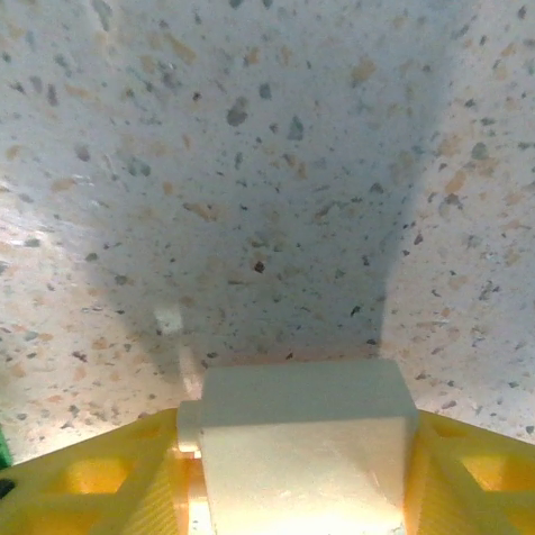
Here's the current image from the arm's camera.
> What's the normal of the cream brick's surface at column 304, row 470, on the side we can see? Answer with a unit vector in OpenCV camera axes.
(0.01, 0.32, -0.95)
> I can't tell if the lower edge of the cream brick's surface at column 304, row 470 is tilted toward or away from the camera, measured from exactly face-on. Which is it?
Away.
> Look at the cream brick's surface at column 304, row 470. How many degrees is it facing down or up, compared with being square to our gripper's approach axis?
7 degrees up.
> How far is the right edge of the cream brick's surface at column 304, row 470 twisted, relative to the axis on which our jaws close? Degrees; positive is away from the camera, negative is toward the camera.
3
